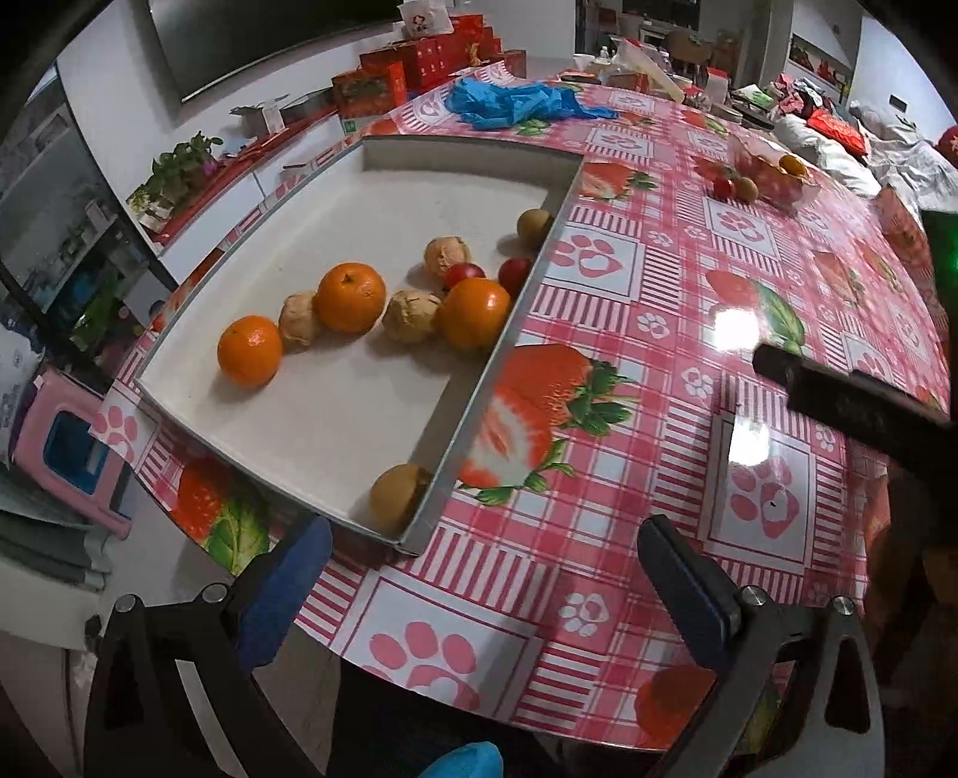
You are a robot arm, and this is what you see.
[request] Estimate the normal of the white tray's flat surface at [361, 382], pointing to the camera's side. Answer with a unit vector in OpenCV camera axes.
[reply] x=-0.06, y=-0.50, z=-0.87
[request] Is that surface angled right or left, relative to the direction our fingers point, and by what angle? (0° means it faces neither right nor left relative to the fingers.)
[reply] left by 5°
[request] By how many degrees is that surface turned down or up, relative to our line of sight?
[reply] up by 33°
